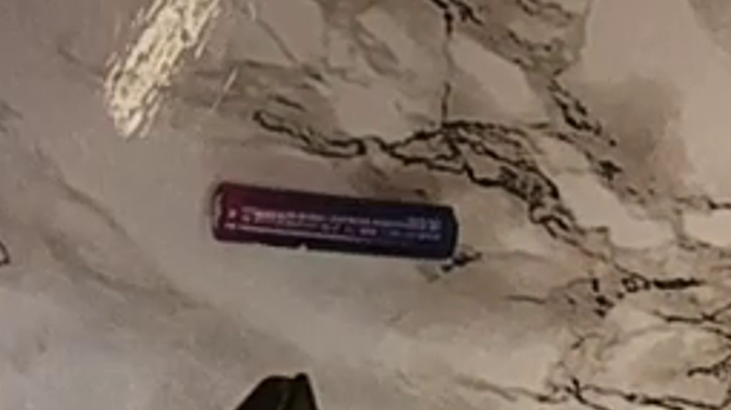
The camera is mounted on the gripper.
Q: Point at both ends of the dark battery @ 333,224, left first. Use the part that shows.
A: 209,209 and 458,235
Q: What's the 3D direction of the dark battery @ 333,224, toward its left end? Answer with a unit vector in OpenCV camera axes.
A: x=-0.96, y=-0.09, z=-0.28
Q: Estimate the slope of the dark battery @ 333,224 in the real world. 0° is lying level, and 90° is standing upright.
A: 3°
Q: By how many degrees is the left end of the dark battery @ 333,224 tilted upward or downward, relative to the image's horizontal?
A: up by 6°
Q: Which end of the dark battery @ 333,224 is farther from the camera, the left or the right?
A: right
